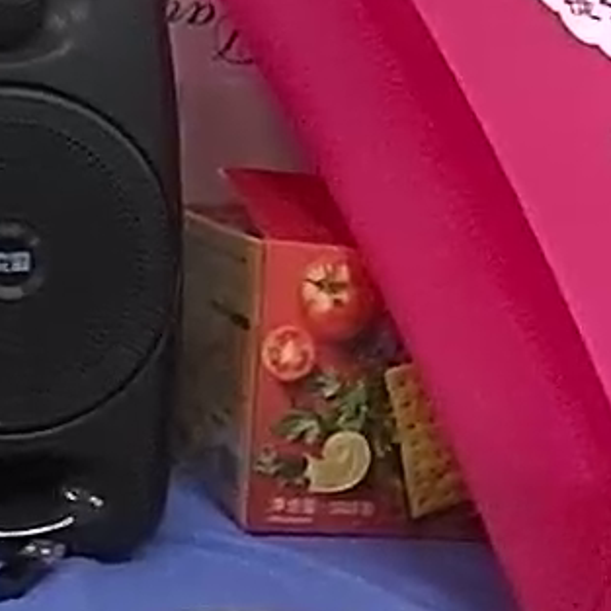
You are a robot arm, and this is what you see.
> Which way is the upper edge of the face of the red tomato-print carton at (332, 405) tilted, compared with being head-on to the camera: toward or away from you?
Toward me.
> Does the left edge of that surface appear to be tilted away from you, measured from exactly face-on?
Nope.
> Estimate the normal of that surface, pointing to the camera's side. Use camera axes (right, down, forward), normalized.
[0.33, 0.18, -0.93]
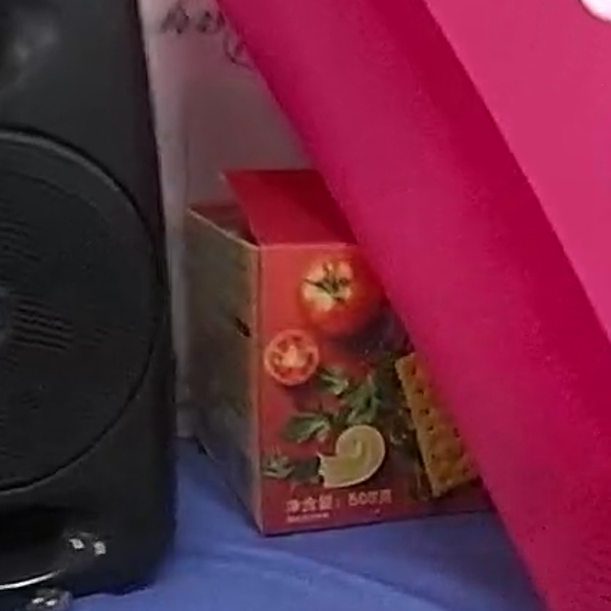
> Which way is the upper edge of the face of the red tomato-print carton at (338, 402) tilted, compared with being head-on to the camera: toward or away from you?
Toward me.
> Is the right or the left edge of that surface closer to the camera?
The left edge.
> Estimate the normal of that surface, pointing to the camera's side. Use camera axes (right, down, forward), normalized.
[0.28, 0.22, -0.94]
